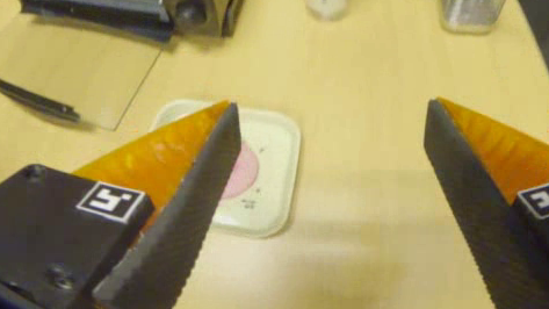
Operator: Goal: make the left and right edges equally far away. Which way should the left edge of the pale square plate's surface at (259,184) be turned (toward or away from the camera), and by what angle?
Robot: turn it toward the camera by 9°
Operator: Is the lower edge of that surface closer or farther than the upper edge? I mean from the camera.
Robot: closer
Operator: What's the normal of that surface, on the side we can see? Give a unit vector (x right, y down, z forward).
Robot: x=-0.11, y=-0.35, z=-0.93
